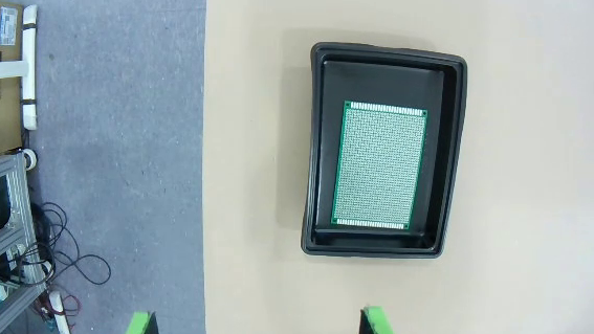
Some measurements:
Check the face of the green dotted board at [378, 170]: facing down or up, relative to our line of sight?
Down.
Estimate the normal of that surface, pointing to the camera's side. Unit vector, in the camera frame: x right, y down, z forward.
x=0.00, y=0.24, z=-0.97
